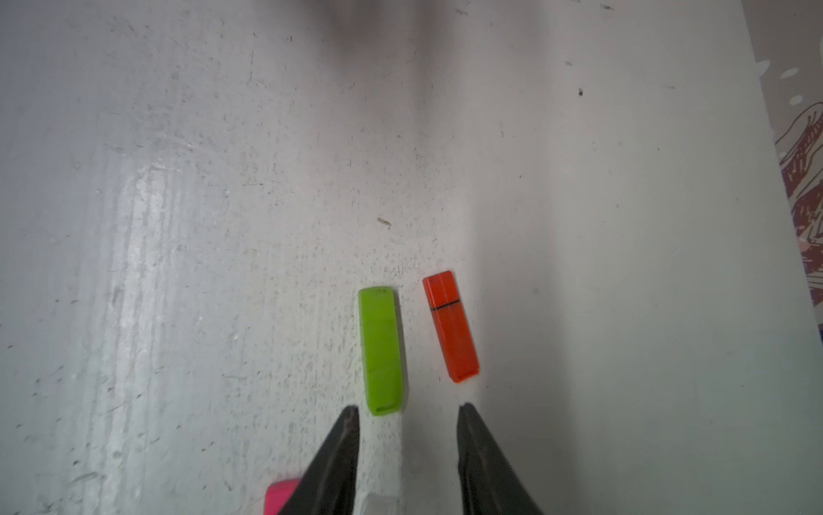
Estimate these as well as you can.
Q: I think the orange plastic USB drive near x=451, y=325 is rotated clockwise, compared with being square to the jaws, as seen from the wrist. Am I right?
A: No
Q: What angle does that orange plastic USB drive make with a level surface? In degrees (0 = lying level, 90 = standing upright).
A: 0°
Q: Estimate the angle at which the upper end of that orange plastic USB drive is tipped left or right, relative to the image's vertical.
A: 15° left
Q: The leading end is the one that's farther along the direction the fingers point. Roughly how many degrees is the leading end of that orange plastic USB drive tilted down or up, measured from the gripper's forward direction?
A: 58° up
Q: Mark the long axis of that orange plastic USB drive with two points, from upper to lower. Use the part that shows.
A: x=437, y=274 and x=466, y=381
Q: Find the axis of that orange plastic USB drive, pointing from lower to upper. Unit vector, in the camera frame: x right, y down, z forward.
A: x=-0.27, y=-0.96, z=0.08
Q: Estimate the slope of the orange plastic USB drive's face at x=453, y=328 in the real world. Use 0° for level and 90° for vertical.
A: 2°
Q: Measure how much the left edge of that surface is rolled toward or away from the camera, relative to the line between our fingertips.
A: 15° toward the camera
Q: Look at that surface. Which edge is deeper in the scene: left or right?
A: The right edge
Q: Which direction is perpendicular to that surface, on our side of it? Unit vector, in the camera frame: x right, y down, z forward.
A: x=0.26, y=-0.15, z=-0.95
